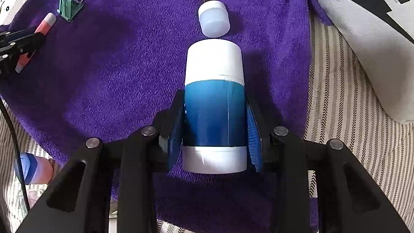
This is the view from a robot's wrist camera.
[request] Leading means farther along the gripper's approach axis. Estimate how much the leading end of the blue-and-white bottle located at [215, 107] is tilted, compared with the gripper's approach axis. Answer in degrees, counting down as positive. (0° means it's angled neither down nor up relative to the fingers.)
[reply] -45
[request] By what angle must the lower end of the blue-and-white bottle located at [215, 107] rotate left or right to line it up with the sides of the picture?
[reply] Turn it left by 2°.
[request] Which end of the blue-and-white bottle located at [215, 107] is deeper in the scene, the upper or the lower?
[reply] Upper.
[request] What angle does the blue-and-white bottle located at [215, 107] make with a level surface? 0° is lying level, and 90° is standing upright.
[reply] 0°.
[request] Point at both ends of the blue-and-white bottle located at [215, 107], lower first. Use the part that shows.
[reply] [217, 174] and [213, 38]
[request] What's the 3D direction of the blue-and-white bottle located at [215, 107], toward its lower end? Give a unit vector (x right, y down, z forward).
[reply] (0.01, 0.99, -0.16)
